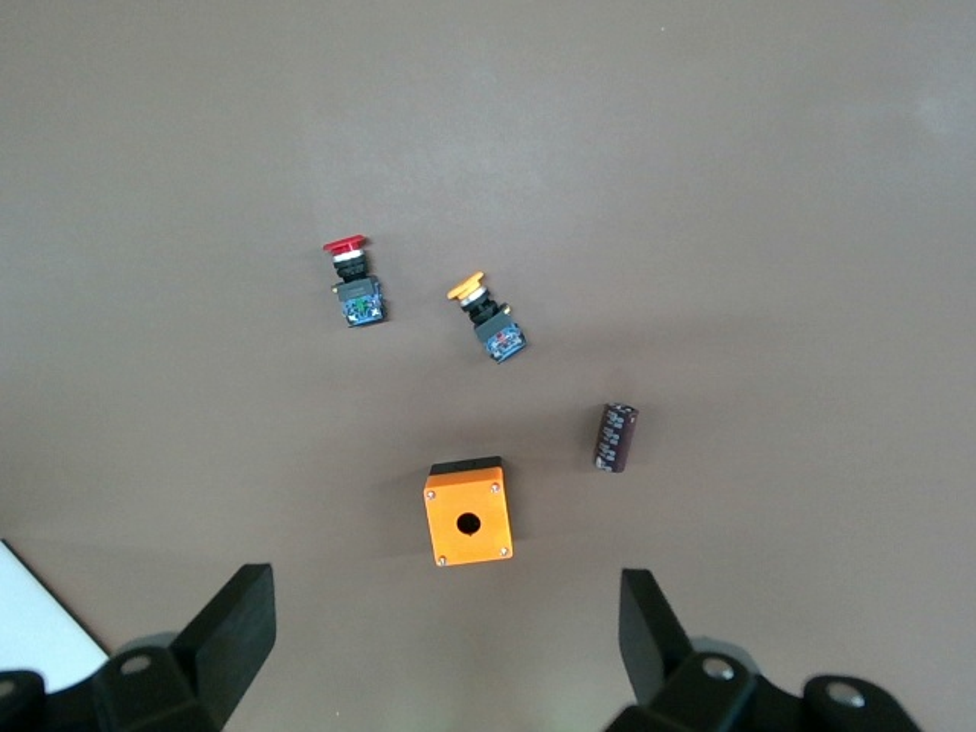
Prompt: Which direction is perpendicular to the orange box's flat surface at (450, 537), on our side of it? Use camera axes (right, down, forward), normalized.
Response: [-0.02, 0.20, -0.98]

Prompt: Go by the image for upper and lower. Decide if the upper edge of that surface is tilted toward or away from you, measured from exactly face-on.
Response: Toward

